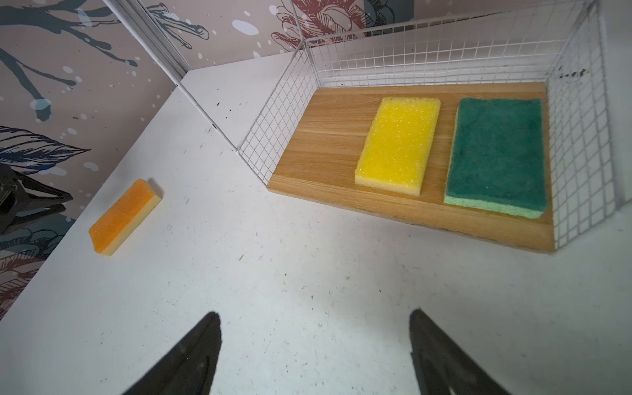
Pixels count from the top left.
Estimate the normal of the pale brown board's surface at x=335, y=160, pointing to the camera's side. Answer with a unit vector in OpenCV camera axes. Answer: [-0.31, -0.49, -0.81]
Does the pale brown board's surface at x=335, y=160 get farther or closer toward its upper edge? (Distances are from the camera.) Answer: Farther
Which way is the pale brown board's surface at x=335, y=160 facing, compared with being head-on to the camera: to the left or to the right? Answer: Left
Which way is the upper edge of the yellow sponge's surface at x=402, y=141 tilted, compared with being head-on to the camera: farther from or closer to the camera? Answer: Farther
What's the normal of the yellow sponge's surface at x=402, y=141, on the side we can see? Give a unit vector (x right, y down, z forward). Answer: [-0.30, -0.49, -0.82]
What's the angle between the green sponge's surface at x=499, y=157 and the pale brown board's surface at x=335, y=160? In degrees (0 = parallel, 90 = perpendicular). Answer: 1°
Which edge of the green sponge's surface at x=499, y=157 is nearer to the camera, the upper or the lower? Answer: Lower
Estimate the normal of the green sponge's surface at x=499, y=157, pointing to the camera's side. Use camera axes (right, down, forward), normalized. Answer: [-0.32, -0.50, -0.80]
